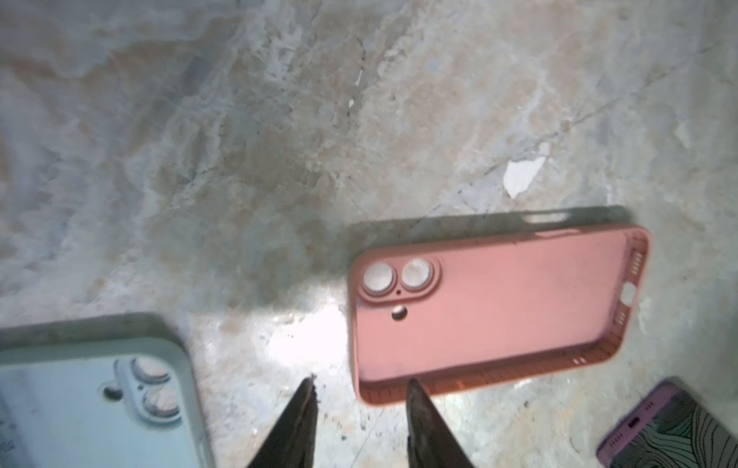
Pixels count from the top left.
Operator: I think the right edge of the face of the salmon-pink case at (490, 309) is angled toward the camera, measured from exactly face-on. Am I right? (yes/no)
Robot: No.
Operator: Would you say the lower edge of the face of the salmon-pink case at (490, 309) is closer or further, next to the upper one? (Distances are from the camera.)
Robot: Further.
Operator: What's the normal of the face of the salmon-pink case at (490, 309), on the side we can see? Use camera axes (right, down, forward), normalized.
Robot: x=0.20, y=0.26, z=-0.94
